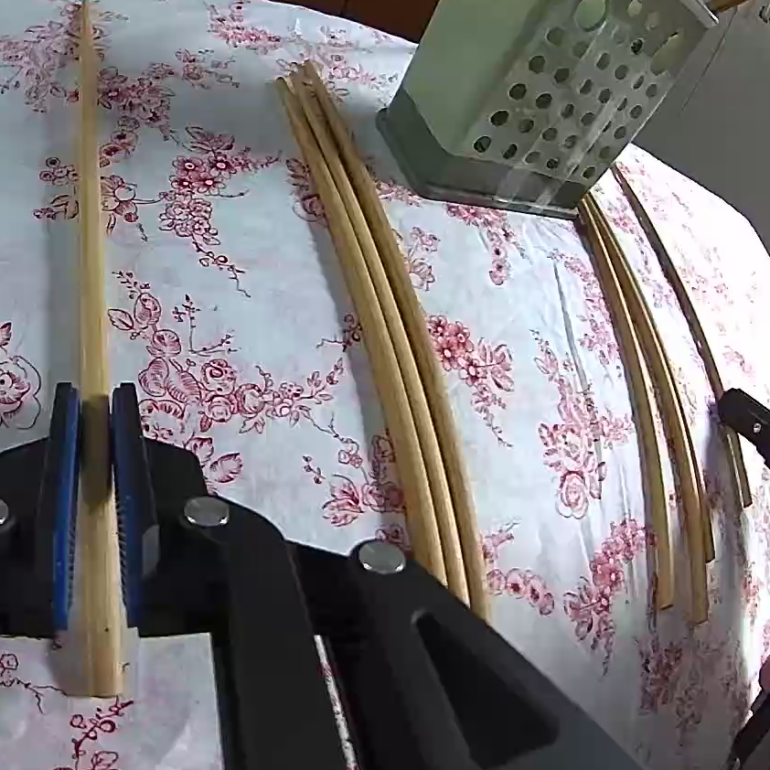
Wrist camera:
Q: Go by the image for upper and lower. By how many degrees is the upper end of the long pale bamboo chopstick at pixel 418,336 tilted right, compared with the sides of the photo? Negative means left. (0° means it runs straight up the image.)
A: -18
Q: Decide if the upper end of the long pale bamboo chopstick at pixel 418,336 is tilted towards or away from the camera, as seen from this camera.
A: Away
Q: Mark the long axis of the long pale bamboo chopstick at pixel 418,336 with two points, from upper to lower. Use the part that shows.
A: 304,64 and 480,621
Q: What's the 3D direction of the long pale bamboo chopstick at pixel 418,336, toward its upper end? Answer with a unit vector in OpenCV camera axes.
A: (-0.26, -0.89, 0.37)
